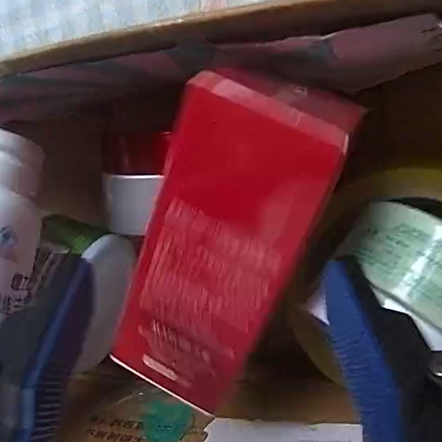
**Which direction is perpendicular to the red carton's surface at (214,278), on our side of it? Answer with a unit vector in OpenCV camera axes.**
x=-0.23, y=0.15, z=-0.96

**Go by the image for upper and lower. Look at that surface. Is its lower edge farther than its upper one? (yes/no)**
Yes

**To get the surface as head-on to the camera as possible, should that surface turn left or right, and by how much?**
Turn it right by 15 deg

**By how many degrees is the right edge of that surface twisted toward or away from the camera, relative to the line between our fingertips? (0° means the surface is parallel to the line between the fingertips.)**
Toward the camera by 16 deg

